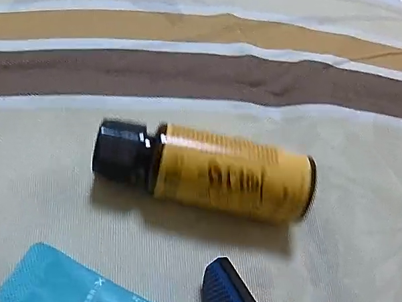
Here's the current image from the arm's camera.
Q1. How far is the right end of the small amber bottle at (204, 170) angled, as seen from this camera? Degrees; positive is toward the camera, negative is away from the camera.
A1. -6

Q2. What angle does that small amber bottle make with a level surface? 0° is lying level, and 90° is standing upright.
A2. 2 degrees

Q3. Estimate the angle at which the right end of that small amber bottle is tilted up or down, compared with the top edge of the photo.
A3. Down by 14 degrees

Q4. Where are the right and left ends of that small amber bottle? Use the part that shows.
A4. (313, 198) and (95, 144)

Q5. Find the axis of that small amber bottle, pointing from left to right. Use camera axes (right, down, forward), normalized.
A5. (0.97, 0.23, 0.07)

